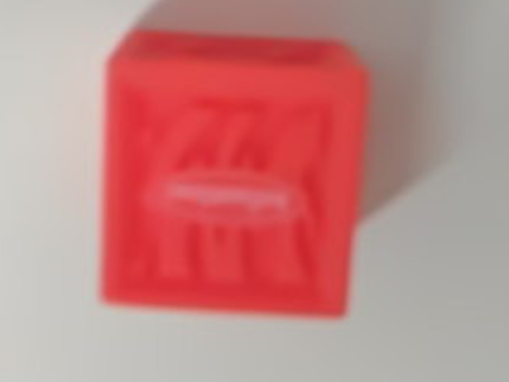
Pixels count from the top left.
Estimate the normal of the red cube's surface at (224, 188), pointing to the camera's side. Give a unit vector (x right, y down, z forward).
[0.04, 0.18, -0.98]

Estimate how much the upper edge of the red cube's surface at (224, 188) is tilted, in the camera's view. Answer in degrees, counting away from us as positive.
-10

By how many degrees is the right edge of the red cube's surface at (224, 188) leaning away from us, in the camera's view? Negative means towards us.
1

